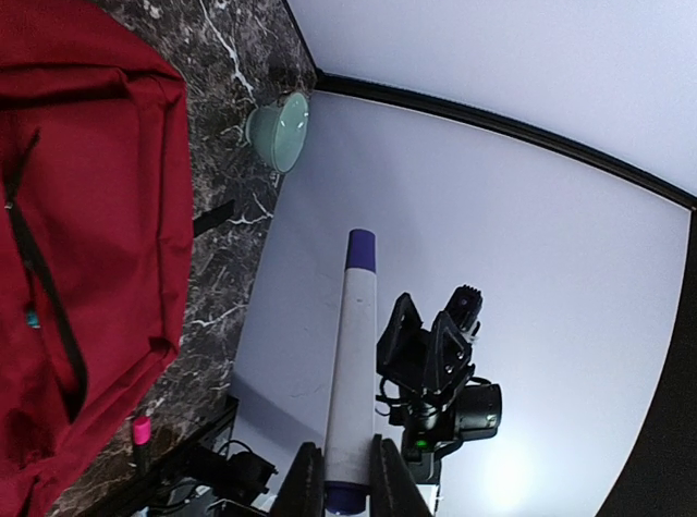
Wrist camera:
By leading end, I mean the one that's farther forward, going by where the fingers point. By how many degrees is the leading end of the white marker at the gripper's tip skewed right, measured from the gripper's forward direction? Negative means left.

5

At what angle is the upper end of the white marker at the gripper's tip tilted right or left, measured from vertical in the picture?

Right by 4 degrees

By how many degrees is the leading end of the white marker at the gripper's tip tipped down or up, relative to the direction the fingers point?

Up by 12 degrees

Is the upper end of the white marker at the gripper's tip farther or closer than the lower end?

Farther

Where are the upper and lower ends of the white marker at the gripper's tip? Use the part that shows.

[364, 230] and [342, 514]

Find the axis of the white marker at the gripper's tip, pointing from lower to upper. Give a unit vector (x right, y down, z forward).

[0.07, -0.59, 0.81]

